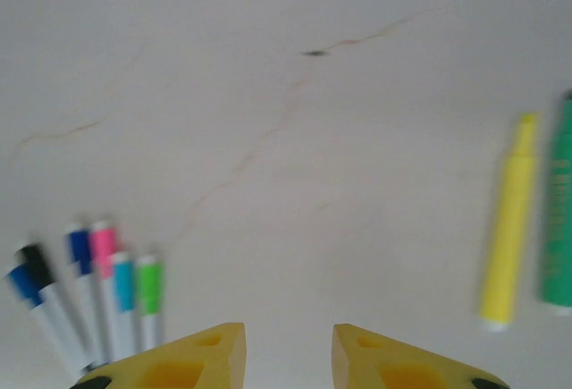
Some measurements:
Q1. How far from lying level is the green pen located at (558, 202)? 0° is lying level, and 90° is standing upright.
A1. 4°

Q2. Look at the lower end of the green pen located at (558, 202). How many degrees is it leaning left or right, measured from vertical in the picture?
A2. left by 2°

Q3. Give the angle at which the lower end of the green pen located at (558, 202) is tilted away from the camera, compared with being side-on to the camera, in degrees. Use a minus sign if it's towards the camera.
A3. -7

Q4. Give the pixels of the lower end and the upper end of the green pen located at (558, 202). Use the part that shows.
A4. (554, 310) and (562, 92)

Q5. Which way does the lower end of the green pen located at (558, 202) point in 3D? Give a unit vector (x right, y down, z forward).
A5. [-0.08, 0.99, -0.11]

